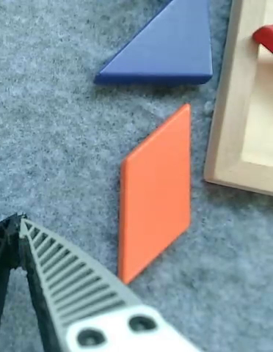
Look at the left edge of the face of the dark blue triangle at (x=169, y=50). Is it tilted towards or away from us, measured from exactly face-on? Towards us.
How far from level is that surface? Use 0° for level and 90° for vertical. 2 degrees.
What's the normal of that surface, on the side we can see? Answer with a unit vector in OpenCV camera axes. x=0.31, y=-0.06, z=-0.95
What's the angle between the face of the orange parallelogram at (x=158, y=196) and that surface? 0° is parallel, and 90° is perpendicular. 1 degree.
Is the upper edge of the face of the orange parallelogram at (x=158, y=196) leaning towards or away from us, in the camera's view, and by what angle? Away from us by 1 degree.
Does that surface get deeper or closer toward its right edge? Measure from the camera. Deeper.
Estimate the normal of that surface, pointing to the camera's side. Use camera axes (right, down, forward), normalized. x=0.31, y=-0.07, z=-0.95
